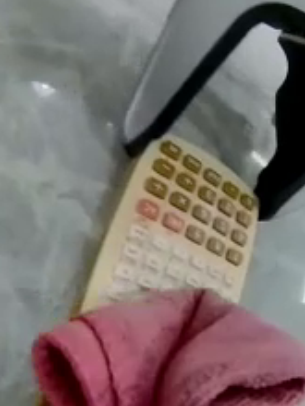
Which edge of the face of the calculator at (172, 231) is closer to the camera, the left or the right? Left.
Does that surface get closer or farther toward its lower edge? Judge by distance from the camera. Closer.
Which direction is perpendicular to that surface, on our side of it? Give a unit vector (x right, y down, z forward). (0.43, -0.26, -0.86)
